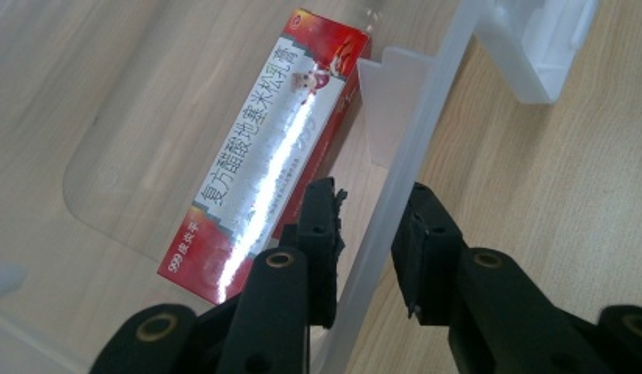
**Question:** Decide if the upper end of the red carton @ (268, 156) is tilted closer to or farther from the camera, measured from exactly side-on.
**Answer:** Farther

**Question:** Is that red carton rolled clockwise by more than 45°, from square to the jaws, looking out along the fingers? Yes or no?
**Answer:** No

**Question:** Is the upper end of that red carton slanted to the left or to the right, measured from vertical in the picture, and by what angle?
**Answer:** Right by 28°

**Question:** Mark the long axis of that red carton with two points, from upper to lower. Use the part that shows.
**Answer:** (340, 18) and (196, 294)

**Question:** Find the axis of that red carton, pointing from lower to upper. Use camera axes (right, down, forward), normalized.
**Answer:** [0.44, -0.89, 0.11]

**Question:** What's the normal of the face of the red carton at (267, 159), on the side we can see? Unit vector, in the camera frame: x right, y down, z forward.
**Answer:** [-0.13, -0.18, -0.98]

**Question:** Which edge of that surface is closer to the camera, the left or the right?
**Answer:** Right

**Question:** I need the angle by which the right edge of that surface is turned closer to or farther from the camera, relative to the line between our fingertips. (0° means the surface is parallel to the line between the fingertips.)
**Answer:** Closer by 6°

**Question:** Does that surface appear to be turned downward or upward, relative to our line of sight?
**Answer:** Up

